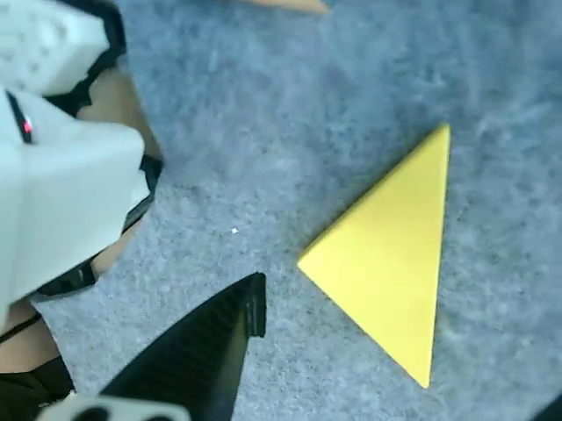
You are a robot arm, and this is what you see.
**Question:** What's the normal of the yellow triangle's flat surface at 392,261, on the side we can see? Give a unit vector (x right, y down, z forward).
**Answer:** x=-0.21, y=0.30, z=-0.93

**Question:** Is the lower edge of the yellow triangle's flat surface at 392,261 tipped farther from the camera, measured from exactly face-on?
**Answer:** yes

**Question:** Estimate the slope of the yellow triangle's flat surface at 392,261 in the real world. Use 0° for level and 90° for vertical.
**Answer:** 1°

